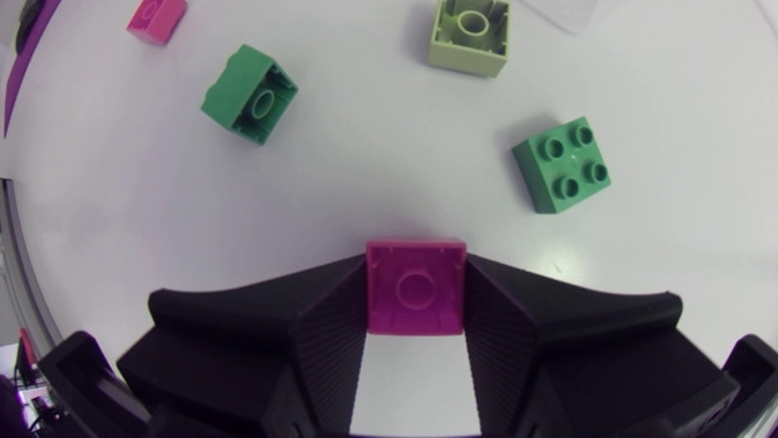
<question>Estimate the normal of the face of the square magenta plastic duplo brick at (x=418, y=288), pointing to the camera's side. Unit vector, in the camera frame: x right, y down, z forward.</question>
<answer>(-0.13, 0.08, -0.99)</answer>
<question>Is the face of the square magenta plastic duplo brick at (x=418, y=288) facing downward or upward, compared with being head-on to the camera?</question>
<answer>downward</answer>
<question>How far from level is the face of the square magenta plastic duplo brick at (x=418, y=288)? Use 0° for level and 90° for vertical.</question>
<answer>5°</answer>
